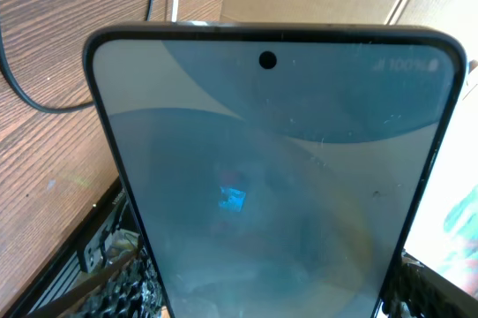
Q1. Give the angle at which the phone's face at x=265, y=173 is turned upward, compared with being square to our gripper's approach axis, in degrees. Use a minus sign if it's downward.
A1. -1

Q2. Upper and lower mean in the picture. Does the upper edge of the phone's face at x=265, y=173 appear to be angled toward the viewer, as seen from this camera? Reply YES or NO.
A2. YES

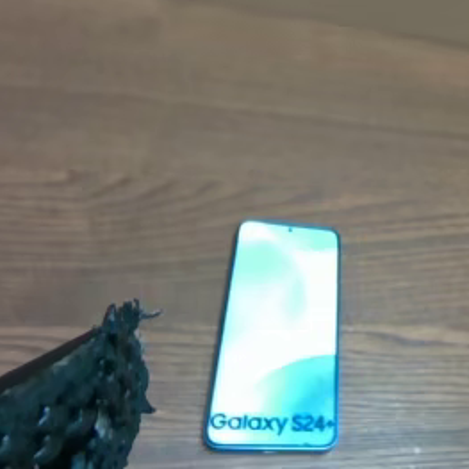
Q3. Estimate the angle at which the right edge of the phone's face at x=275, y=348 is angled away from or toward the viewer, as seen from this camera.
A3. Away from the viewer by 6 degrees

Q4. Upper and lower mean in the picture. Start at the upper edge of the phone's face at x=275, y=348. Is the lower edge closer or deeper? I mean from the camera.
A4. Closer

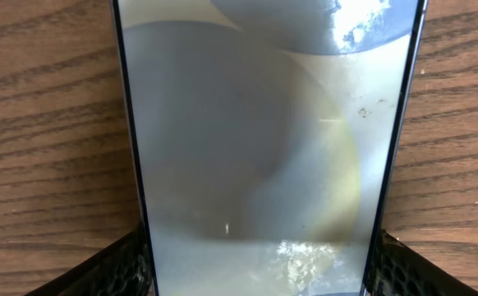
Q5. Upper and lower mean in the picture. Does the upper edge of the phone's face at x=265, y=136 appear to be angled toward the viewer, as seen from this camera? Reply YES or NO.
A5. YES

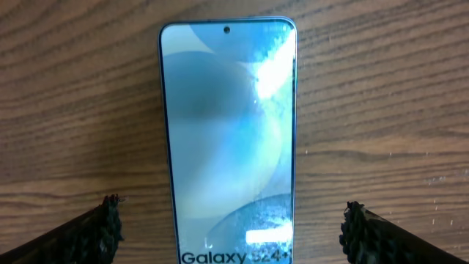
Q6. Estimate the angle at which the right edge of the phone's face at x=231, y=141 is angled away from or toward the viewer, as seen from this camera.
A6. 0 degrees

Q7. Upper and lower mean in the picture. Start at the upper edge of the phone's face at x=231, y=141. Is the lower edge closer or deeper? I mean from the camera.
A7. Deeper

